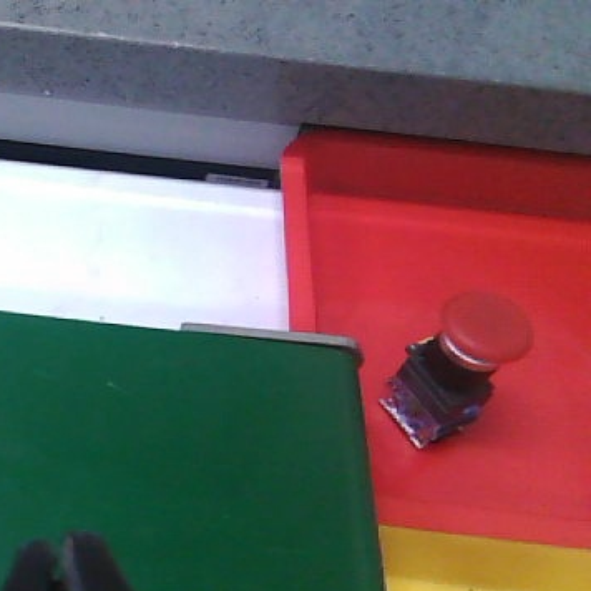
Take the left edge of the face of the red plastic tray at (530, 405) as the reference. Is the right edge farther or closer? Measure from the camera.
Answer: Farther
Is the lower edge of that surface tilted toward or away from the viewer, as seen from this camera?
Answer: Toward
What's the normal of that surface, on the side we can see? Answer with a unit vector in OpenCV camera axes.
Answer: (0.25, -0.64, -0.72)
